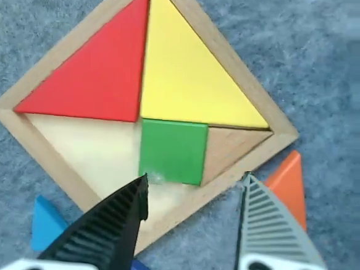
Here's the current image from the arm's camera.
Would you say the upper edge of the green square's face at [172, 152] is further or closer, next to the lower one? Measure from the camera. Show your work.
Normal (right, down, forward): x=0.00, y=0.15, z=-0.99
Result: closer
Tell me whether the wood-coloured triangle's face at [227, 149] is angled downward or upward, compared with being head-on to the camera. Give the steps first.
Normal (right, down, forward): x=-0.01, y=0.22, z=-0.98
Result: down
